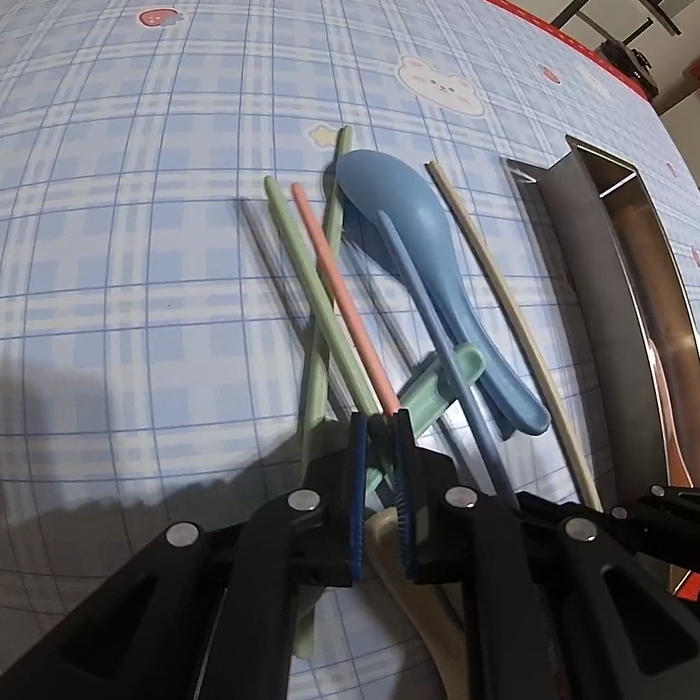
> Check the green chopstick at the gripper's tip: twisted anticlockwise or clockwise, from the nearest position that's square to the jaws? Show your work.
Ends: upper (266, 176); lower (371, 415)
Axis, lower to upper (right, down, forward): (-0.41, -0.89, 0.18)
Fingers: (0.06, -0.31, 0.95)
Result: anticlockwise
